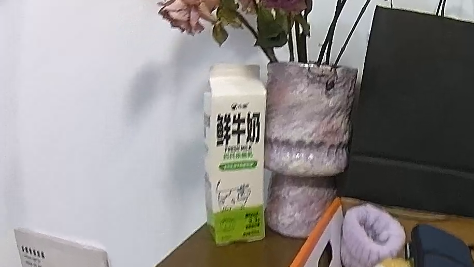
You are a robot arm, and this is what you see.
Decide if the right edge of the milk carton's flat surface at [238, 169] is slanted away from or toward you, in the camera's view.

away

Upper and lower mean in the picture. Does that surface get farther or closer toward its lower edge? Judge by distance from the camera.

farther

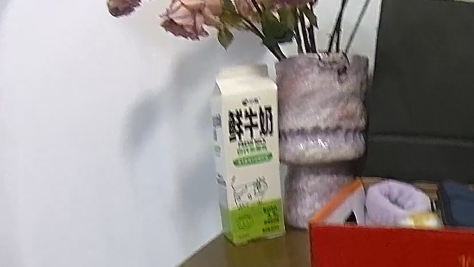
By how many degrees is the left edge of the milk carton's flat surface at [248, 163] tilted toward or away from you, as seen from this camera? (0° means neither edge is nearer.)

toward by 15°

